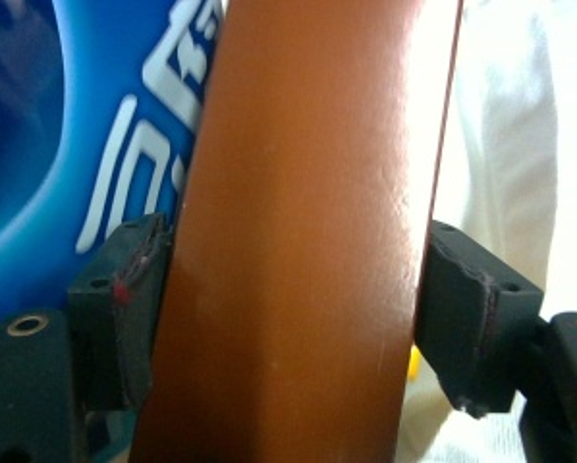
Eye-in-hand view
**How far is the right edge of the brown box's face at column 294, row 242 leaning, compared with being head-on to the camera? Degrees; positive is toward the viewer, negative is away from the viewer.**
0

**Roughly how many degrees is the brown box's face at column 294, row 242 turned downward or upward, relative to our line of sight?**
Upward by 7°.

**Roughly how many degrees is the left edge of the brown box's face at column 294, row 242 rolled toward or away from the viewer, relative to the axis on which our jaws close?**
Away from the viewer by 7°.

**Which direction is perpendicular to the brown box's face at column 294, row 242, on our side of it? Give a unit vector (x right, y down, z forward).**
x=-0.02, y=-0.15, z=-0.99

